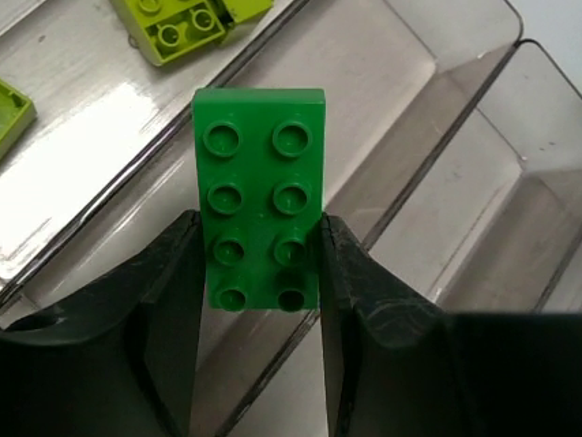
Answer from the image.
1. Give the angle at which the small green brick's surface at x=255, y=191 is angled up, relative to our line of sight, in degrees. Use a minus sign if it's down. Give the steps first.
Normal (right, down, forward): x=0.02, y=0.49, z=-0.87
Result: -26
